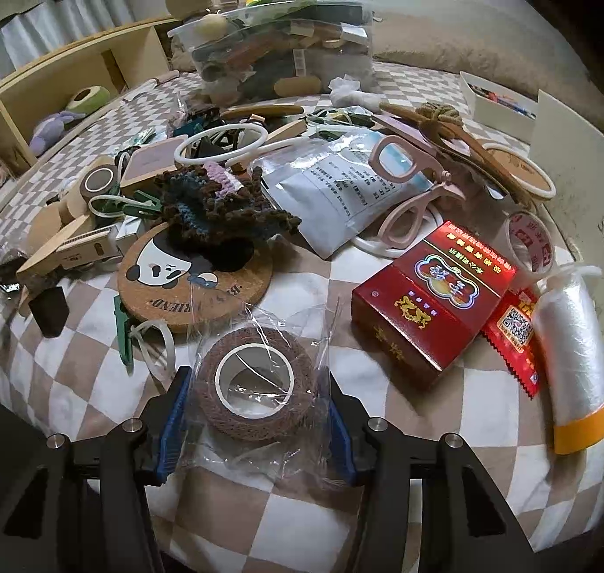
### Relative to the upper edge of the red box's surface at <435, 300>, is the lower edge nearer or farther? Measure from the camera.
Nearer.

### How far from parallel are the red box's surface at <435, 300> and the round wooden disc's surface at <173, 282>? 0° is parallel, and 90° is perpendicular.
15 degrees.

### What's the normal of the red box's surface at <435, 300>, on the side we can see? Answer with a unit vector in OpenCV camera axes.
(-0.13, -0.64, -0.76)

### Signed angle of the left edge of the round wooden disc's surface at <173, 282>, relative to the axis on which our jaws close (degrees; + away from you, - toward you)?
0

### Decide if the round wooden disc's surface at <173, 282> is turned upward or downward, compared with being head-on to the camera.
Up.

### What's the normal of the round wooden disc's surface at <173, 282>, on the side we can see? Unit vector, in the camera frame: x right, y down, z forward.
(0.14, -0.62, -0.77)

